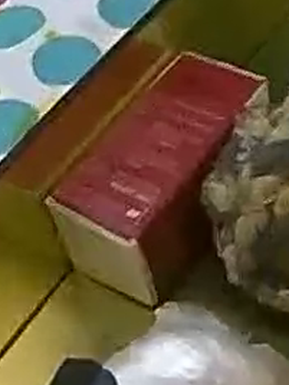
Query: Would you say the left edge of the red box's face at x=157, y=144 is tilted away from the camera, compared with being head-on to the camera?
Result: yes
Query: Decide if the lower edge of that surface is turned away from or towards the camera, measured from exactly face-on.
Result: towards
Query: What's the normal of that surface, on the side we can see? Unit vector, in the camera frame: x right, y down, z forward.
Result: (-0.17, -0.64, -0.75)
